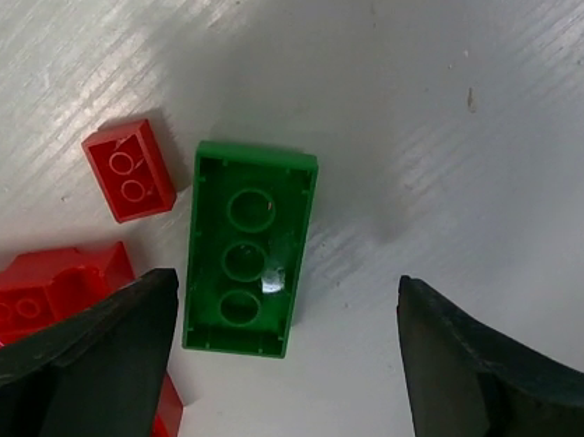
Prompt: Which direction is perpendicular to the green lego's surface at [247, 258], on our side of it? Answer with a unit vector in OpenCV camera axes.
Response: x=0.03, y=0.43, z=-0.90

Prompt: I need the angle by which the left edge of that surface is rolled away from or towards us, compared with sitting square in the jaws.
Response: towards by 3 degrees

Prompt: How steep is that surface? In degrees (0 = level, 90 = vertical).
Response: 1 degree

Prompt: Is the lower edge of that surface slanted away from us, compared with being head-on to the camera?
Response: yes

